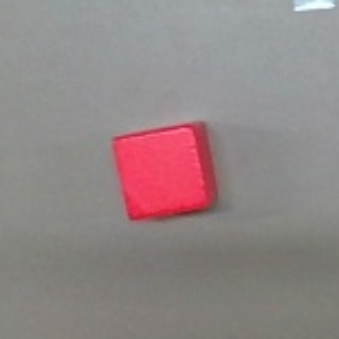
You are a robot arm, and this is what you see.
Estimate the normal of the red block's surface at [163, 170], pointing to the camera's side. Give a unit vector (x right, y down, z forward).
x=-0.19, y=0.09, z=-0.98
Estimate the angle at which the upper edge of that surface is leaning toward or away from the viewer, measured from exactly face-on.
5 degrees toward.
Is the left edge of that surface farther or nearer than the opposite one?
Farther.
